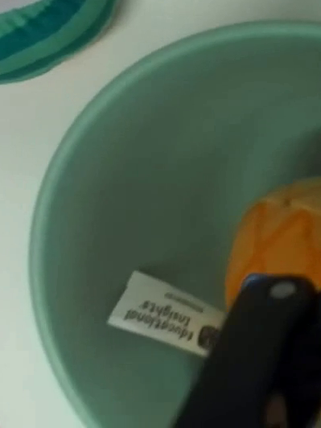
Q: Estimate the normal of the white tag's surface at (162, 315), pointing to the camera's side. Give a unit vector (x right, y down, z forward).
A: x=0.37, y=-0.13, z=-0.92
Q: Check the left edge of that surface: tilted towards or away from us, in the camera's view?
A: Towards.
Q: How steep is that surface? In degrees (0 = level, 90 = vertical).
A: 60°.
